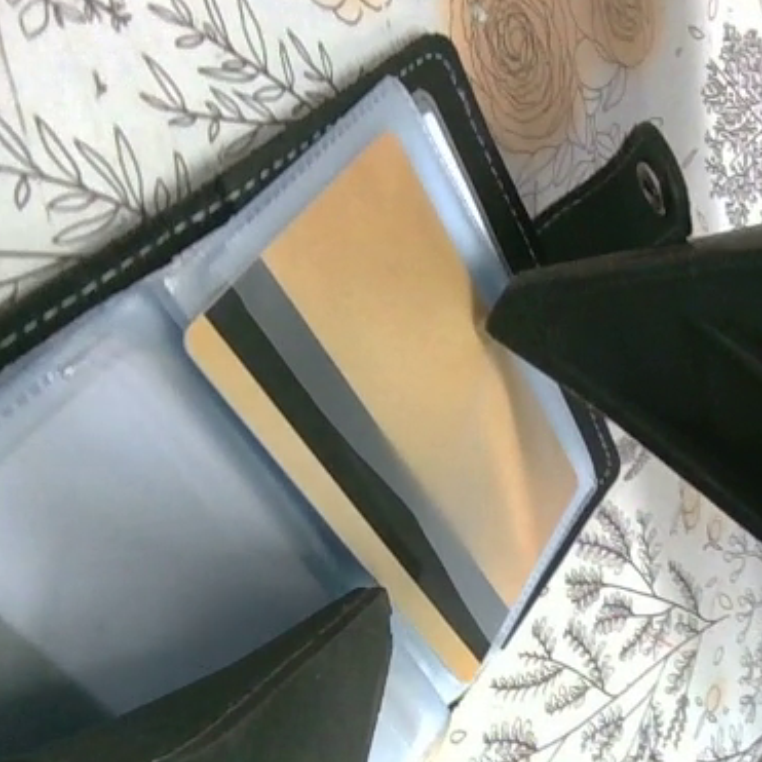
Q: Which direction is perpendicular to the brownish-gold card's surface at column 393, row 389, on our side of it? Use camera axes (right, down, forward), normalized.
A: x=0.71, y=-0.04, z=-0.71
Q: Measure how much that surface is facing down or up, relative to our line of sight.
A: up by 2°
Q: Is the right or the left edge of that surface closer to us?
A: left
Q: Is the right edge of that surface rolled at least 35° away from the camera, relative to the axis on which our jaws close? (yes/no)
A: yes
